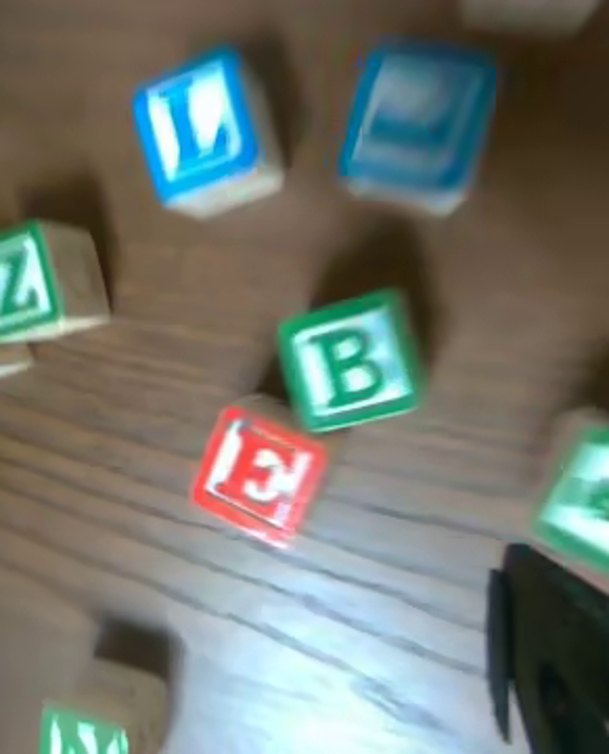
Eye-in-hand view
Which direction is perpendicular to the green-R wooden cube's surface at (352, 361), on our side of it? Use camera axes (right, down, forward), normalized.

(-0.22, 0.09, -0.97)

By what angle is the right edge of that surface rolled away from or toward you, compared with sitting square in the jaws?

19° toward.

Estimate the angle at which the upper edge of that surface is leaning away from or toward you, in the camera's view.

4° toward.

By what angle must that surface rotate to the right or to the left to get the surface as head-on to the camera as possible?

Turn it 9° right.

